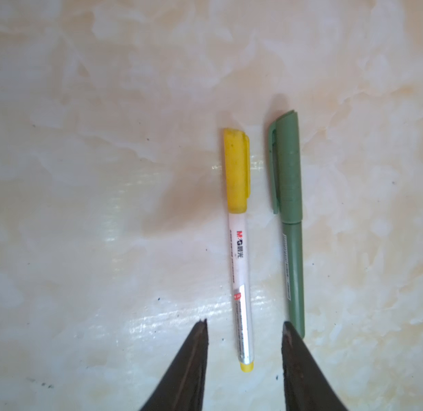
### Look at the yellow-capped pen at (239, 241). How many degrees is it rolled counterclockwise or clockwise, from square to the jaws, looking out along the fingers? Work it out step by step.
Ends: upper (235, 128); lower (244, 372)
Axis, lower to upper (right, down, forward): x=-0.07, y=-0.97, z=-0.25
Fingers: x=0.11, y=-0.46, z=0.88
Result: 2 deg counterclockwise

